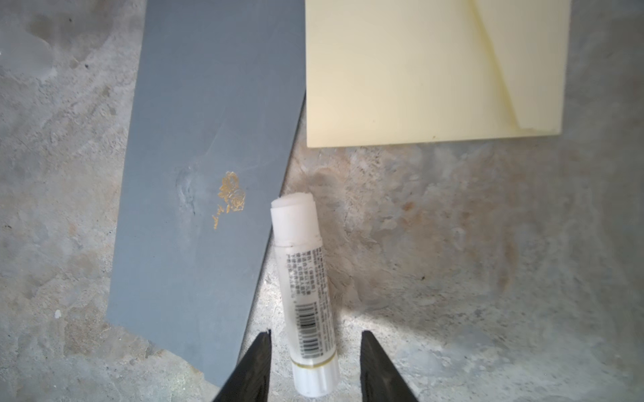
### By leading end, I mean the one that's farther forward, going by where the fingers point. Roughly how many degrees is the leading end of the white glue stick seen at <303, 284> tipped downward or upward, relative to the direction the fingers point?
up by 66 degrees

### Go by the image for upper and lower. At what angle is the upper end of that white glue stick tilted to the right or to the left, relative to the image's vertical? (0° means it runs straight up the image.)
left by 8 degrees

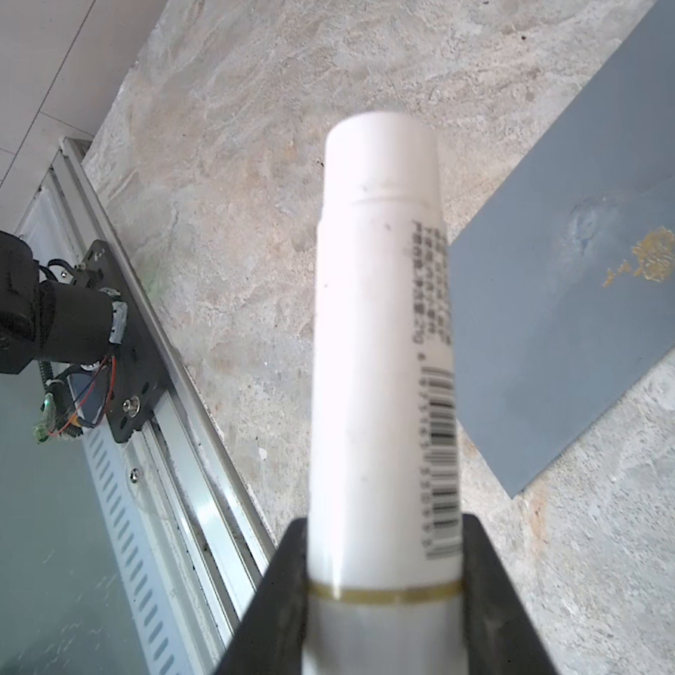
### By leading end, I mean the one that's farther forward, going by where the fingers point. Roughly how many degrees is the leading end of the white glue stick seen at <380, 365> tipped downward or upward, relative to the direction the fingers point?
up by 43 degrees

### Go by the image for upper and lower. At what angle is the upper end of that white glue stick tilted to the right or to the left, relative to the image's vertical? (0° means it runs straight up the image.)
left by 1 degree

